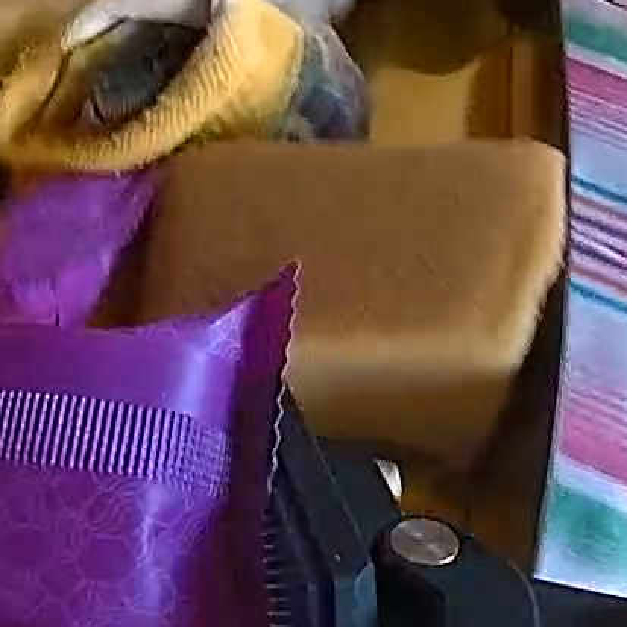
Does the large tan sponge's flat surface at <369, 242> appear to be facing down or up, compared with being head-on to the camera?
up

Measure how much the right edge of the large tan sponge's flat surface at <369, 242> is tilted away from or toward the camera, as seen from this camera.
7 deg toward

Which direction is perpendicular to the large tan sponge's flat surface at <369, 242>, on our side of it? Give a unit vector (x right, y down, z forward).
(-0.16, -0.40, -0.90)

